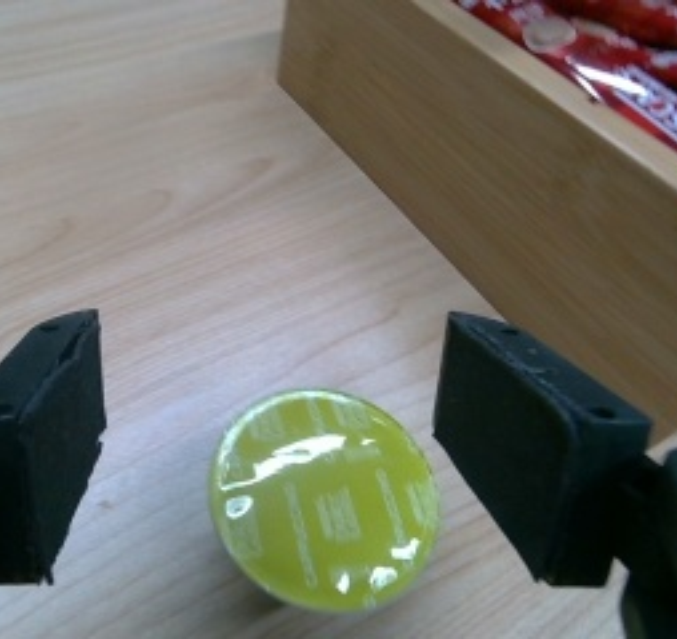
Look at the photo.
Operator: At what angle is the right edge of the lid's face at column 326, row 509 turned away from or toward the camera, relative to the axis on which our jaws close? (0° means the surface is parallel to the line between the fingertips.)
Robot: away by 3°
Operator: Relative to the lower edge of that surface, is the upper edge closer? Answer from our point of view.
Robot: no
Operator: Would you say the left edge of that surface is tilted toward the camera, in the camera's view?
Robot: yes
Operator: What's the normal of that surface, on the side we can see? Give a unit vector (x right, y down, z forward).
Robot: (0.22, -0.57, -0.79)
